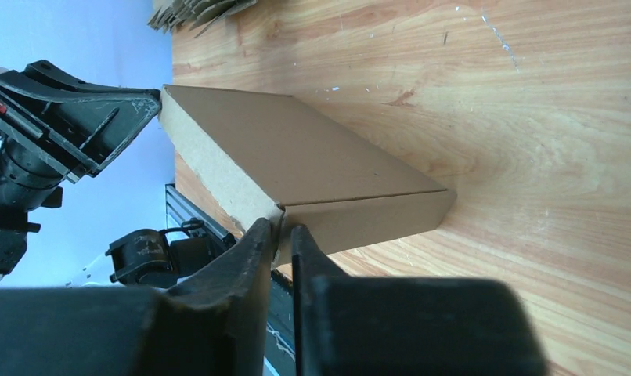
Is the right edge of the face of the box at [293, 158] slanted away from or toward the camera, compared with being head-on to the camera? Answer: away
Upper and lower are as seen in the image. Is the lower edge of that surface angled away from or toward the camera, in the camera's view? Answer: toward
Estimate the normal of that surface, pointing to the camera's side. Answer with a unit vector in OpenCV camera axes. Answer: [0.25, -0.87, -0.41]
